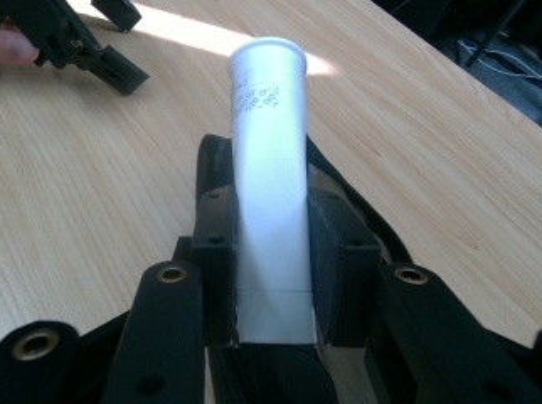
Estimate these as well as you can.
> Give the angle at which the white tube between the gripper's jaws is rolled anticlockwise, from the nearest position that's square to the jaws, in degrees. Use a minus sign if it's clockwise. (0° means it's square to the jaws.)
0
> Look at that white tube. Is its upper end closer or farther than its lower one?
Farther.
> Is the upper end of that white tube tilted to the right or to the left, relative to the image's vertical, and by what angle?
Left by 2°.
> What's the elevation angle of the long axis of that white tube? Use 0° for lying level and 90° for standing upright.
17°.
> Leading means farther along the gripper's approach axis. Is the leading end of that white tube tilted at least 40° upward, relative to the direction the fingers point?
Yes.
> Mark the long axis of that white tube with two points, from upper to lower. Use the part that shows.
<266, 37> and <276, 342>
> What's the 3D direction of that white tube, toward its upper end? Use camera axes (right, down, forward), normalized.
(-0.03, -0.95, 0.30)
